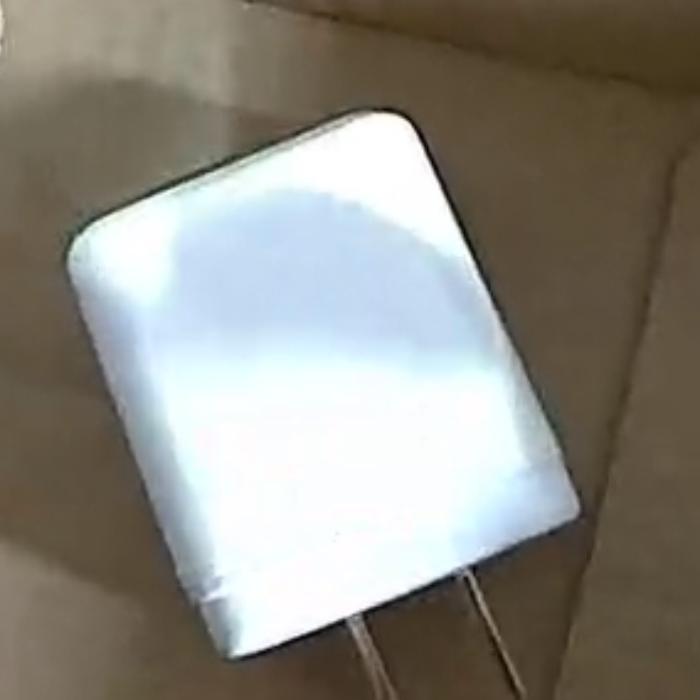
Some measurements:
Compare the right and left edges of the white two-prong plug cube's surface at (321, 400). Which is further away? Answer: The left edge.
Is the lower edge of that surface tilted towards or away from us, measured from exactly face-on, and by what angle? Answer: 3° towards us.
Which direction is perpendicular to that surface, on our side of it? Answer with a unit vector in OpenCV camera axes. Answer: (-0.13, -0.09, -0.99)
